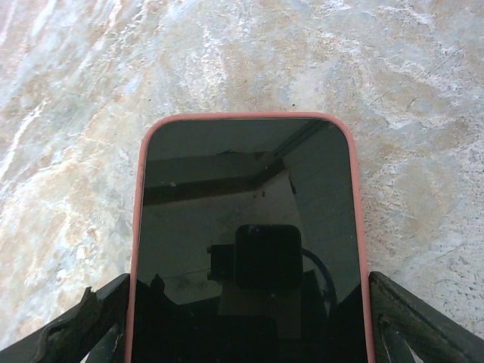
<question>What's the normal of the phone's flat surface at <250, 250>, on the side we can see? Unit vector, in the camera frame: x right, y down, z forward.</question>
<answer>[-0.08, -0.24, -0.97]</answer>
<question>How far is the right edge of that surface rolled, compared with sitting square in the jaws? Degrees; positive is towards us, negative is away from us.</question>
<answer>3</answer>
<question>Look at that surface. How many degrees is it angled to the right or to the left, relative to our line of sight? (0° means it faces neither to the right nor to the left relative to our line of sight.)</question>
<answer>3 degrees left</answer>
